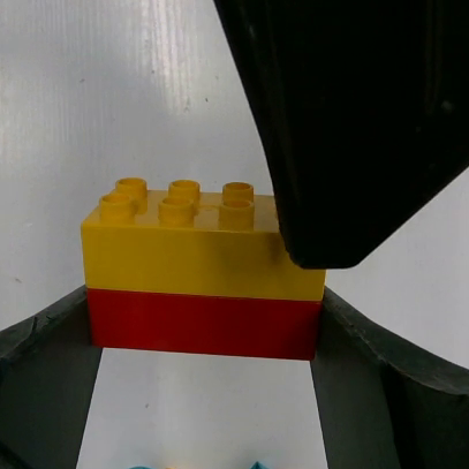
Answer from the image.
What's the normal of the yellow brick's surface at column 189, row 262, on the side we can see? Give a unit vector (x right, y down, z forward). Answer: x=-0.03, y=0.40, z=-0.92
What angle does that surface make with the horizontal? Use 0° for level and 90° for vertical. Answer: 26°.
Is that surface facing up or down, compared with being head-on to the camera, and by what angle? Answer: Down by 27°.
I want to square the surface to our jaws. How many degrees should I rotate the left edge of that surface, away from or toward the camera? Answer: Turn it toward the camera by 3°.
